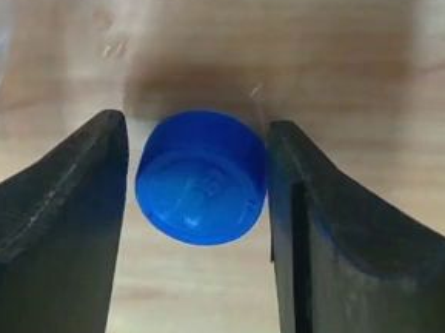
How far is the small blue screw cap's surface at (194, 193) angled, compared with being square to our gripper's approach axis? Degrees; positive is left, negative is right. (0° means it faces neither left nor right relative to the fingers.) 7
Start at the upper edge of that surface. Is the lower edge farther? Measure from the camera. Yes.
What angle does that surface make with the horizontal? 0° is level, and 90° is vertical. 6 deg.
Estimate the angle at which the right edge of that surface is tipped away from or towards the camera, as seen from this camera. Towards the camera by 11 deg.
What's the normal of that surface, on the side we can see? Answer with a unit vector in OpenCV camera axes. x=-0.11, y=0.53, z=-0.84
